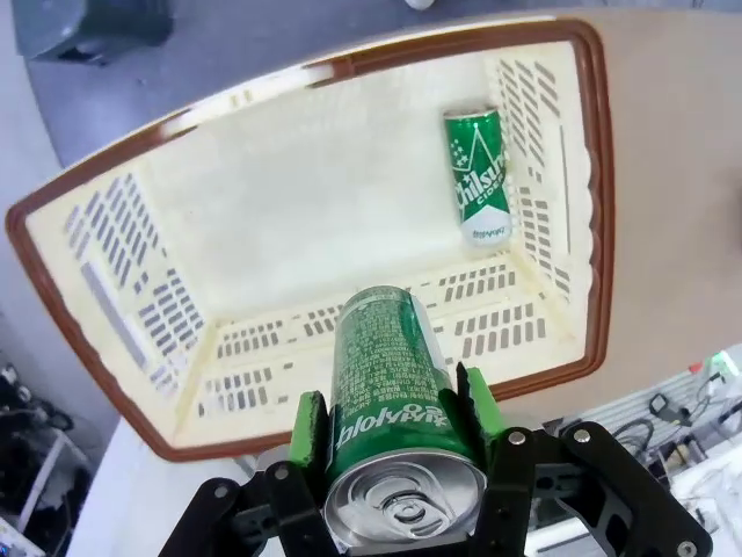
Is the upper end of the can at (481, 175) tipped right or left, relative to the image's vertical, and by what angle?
6° left.
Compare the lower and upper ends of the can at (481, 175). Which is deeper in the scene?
Lower.
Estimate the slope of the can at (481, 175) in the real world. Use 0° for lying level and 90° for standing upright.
2°.
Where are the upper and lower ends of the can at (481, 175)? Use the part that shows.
(472, 105) and (487, 245)
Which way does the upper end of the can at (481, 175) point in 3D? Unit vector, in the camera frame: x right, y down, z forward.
[-0.20, -0.86, -0.48]
